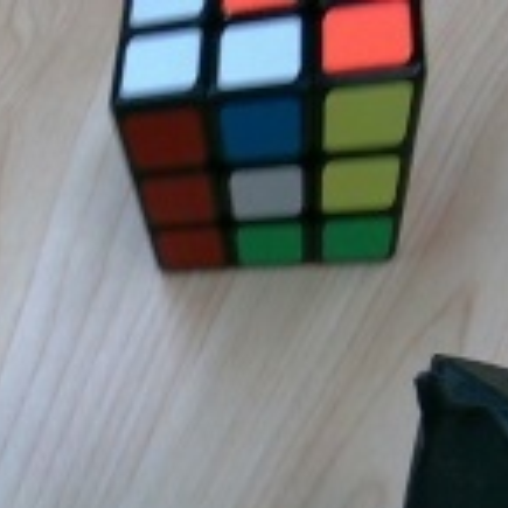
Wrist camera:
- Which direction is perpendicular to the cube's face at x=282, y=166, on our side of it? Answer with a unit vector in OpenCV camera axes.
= [-0.01, 0.78, -0.62]
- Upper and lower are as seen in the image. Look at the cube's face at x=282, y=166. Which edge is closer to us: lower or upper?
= The upper edge.
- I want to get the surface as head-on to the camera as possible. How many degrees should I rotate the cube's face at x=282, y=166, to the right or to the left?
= Turn it to the left by 2 degrees.
